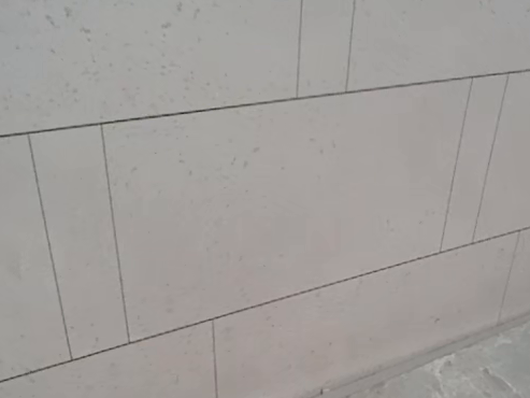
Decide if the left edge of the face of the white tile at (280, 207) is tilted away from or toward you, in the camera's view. Toward
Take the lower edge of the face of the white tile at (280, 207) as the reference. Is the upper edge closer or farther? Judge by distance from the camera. Closer
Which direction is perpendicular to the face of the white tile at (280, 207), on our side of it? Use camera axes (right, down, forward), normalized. x=0.52, y=0.32, z=-0.79
